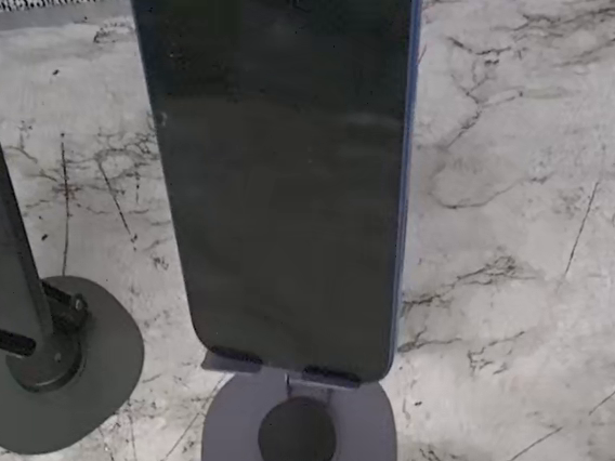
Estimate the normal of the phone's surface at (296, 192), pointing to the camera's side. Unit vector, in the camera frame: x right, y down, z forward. [-0.30, 0.51, -0.80]
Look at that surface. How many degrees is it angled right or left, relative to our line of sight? left by 21°
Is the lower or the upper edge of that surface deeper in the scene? the lower edge
